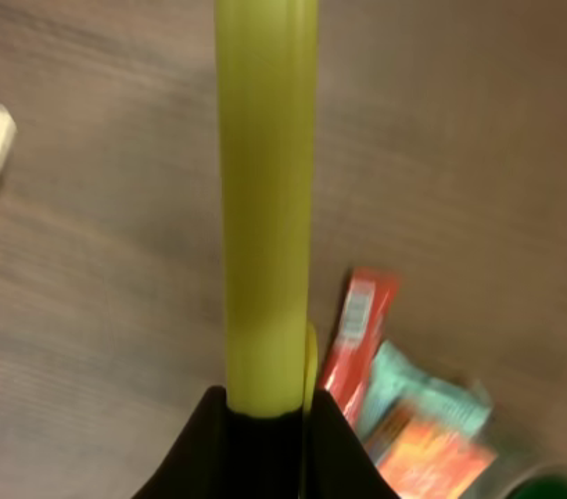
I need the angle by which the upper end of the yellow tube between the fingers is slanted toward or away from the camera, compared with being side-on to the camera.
toward the camera by 18°
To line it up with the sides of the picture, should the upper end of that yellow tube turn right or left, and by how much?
turn it right by 1°
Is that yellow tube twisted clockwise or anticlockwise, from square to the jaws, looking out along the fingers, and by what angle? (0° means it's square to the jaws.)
anticlockwise by 1°
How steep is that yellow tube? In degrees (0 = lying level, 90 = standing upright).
7°
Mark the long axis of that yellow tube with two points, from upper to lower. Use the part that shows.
x=260, y=0 and x=270, y=416
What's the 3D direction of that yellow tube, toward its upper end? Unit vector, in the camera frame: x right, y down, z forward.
(-0.01, -0.94, -0.33)
